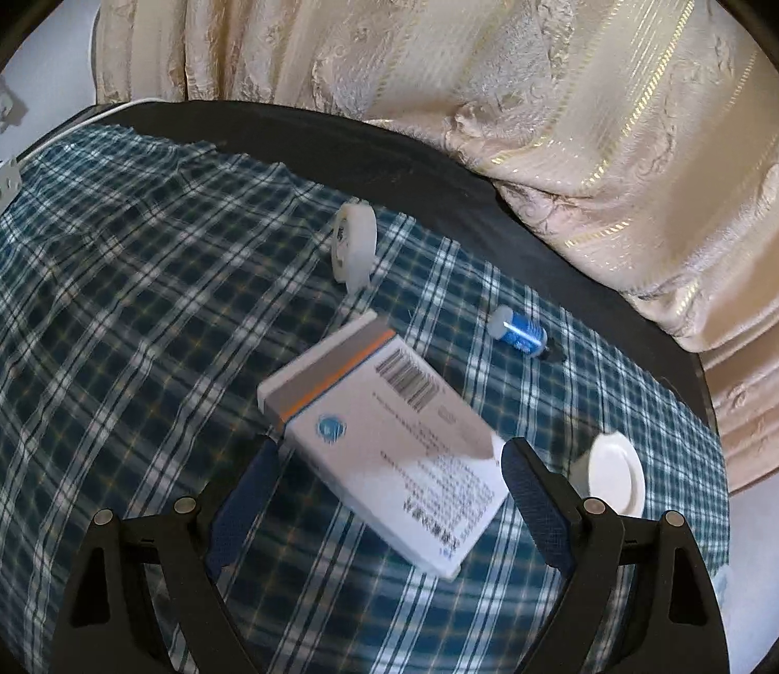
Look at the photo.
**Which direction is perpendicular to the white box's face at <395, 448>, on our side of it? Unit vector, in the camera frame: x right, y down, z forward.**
(0.32, -0.53, -0.79)

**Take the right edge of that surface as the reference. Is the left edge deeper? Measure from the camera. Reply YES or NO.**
NO

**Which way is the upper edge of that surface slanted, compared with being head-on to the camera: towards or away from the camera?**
away

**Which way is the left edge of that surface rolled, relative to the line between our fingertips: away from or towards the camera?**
towards

